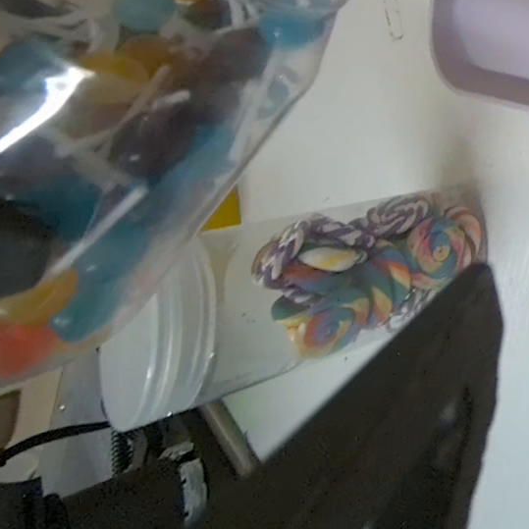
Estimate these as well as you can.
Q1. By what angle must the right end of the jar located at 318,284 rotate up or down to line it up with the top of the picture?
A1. turn it down by 21 deg

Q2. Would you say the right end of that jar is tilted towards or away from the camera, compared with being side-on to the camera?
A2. away

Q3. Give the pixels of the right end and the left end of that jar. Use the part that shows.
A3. 481,221 and 99,369

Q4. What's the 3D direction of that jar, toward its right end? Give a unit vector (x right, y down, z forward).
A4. [0.92, -0.21, 0.32]

